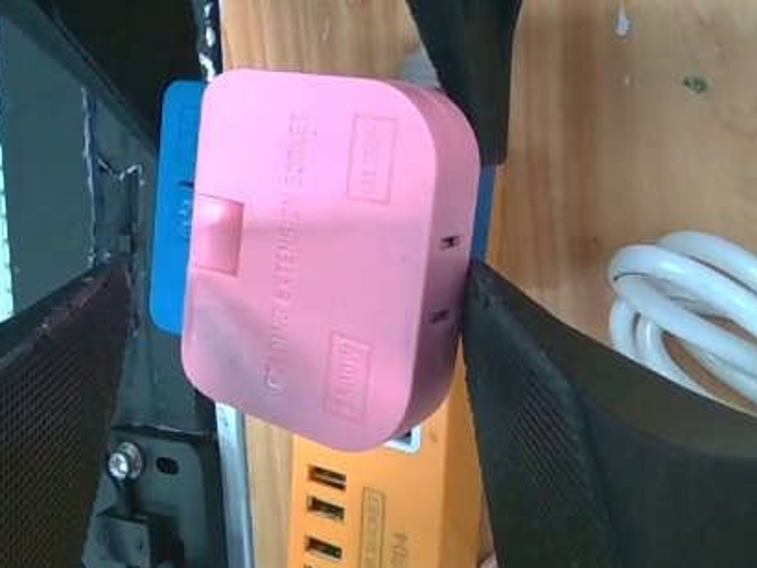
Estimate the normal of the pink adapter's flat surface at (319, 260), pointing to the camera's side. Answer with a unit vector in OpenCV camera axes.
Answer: x=-0.49, y=0.13, z=-0.86
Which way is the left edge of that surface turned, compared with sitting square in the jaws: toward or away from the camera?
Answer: away from the camera
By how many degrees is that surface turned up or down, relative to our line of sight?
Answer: 7° down
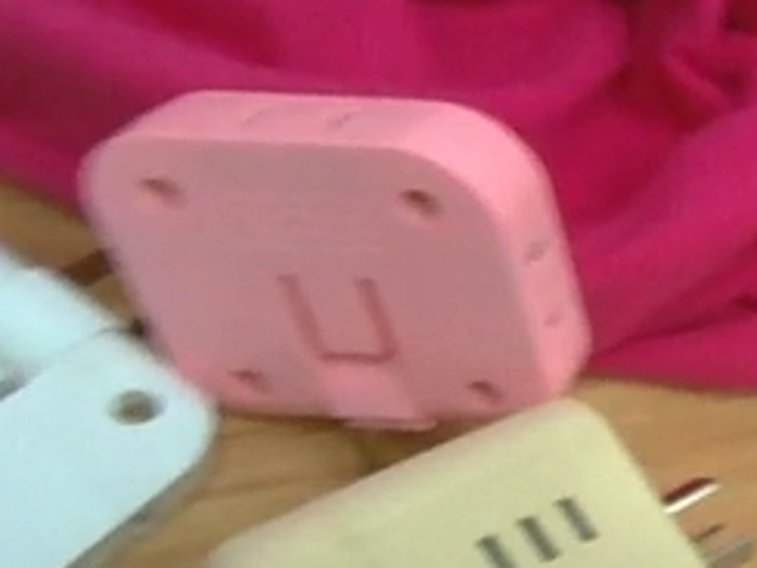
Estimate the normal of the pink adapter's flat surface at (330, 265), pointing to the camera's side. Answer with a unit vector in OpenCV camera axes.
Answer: x=-0.43, y=0.53, z=-0.73
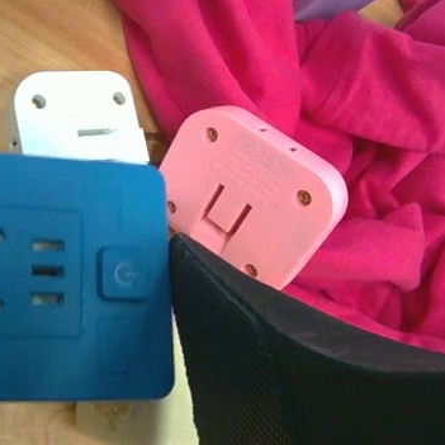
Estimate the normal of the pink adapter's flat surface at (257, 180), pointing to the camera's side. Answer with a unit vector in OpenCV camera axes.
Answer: x=-0.43, y=0.25, z=-0.87
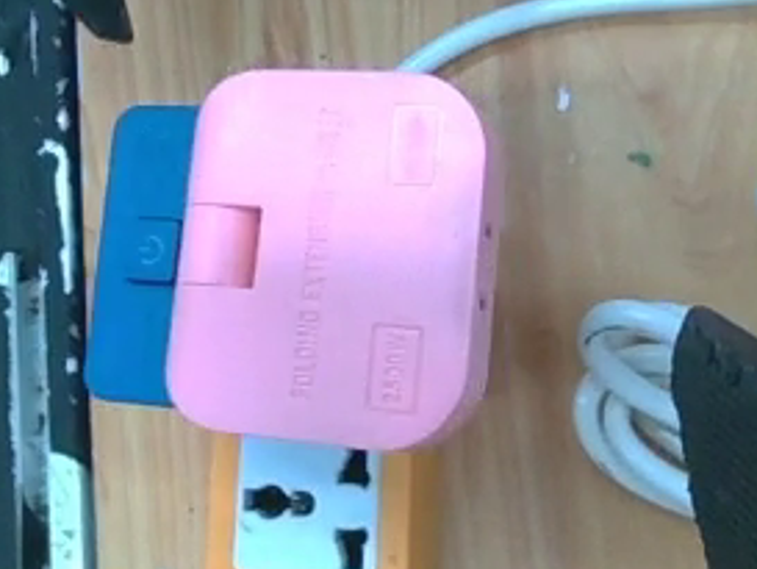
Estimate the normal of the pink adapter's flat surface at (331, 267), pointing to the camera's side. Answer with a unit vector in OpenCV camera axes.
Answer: x=-0.29, y=-0.10, z=-0.95
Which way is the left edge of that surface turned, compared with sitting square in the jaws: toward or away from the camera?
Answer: away from the camera
